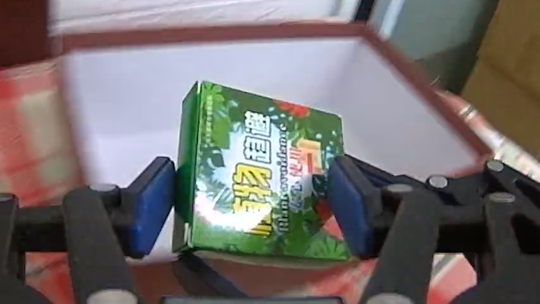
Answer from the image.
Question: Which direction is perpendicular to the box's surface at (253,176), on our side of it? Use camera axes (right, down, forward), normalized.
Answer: [0.43, -0.29, -0.86]

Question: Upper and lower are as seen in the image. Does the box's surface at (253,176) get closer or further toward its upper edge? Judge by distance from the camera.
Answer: Further

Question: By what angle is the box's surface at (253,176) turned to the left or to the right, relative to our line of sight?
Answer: 24 deg right

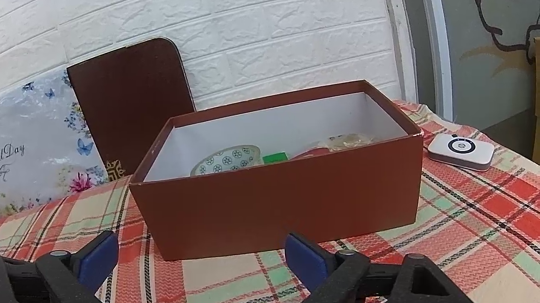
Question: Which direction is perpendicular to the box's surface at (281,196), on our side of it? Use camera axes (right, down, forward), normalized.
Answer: [0.05, 0.48, -0.88]

